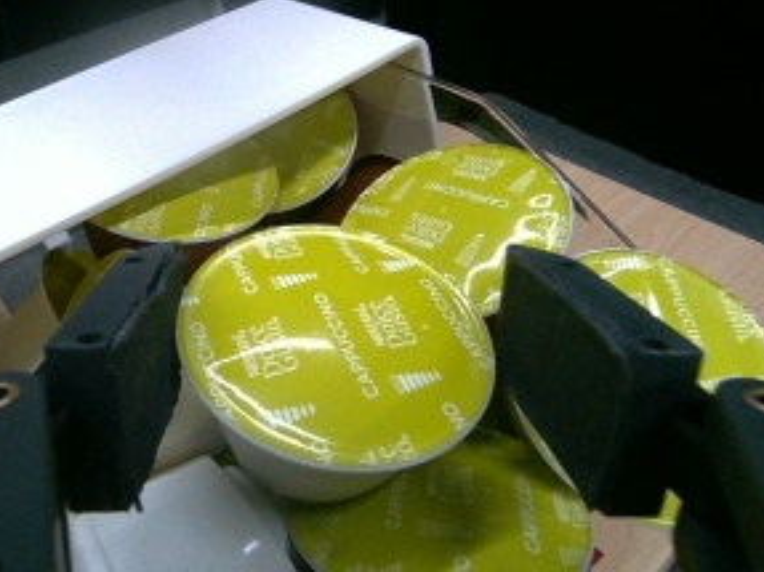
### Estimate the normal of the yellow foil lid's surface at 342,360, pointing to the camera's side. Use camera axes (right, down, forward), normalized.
(0.19, -0.66, -0.73)

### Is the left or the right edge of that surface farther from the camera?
right

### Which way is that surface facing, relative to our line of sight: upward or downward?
up

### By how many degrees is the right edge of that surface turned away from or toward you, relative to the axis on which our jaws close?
away by 4 deg

